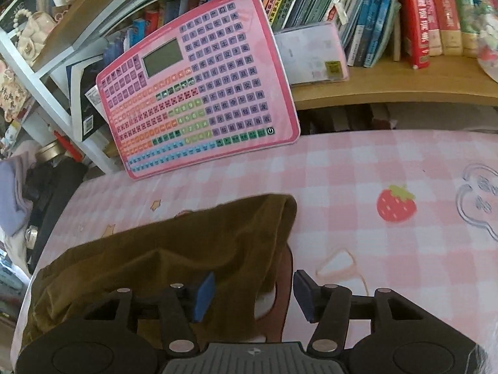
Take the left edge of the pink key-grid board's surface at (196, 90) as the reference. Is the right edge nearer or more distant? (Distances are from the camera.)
nearer
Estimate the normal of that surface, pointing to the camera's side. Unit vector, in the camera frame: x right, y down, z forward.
[-0.33, 0.40, -0.85]
